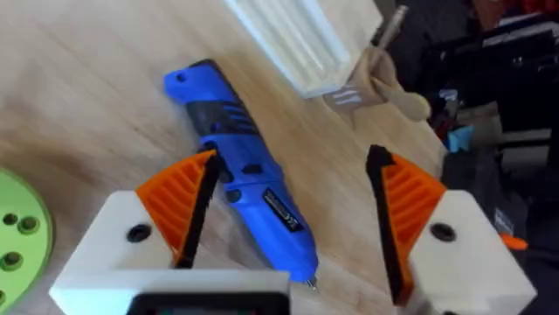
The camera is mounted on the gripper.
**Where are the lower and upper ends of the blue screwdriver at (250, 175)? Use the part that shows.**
(310, 289) and (190, 62)

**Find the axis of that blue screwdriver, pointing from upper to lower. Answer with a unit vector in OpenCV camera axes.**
[0.45, 0.88, 0.16]

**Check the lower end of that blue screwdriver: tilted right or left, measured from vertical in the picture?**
right

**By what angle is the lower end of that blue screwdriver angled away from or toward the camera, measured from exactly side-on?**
11° away

